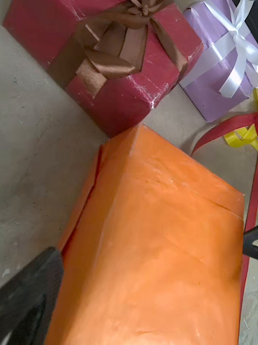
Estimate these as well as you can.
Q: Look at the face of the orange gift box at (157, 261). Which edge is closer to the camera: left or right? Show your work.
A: Normal (right, down, forward): x=0.50, y=-0.23, z=-0.84
Result: The left edge.
